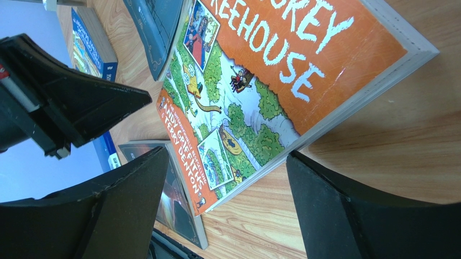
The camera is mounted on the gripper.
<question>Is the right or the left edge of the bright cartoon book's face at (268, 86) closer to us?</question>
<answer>right</answer>
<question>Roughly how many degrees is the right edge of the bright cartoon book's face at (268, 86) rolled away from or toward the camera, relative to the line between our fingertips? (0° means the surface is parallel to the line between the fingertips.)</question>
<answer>toward by 49 degrees</answer>
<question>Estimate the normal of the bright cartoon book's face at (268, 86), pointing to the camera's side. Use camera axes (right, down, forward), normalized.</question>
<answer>[-0.75, 0.20, -0.63]</answer>
